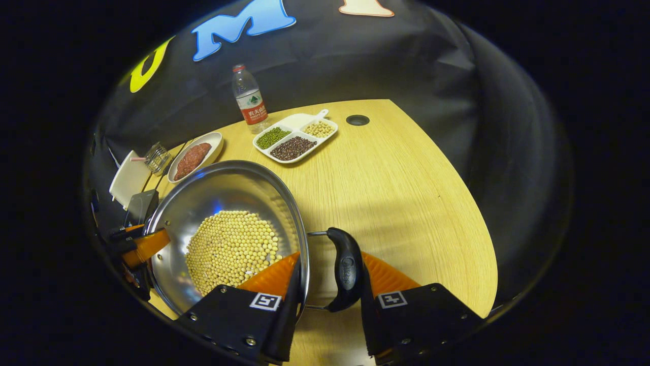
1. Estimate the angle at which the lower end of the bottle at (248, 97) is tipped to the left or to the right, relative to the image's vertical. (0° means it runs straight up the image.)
Right by 20 degrees
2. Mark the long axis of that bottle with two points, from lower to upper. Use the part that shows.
(262, 131) and (237, 64)
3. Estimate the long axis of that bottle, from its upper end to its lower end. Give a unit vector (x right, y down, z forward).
x=0.16, y=0.70, z=0.70
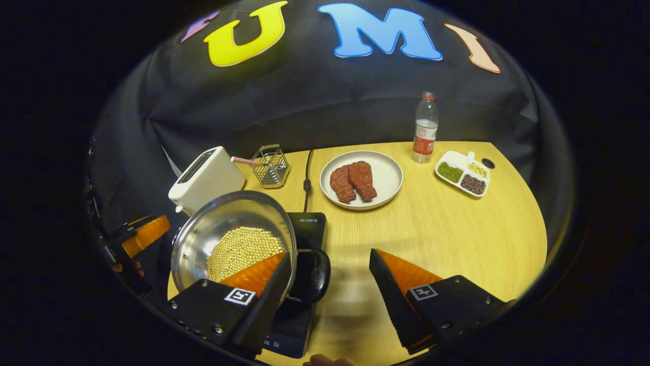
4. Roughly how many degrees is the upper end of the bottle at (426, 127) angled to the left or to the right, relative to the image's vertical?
Right by 5 degrees
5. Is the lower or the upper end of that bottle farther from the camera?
Lower
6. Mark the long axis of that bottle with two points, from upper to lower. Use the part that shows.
(427, 91) and (421, 162)
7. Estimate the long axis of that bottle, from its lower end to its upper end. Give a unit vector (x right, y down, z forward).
x=-0.12, y=-0.82, z=-0.56
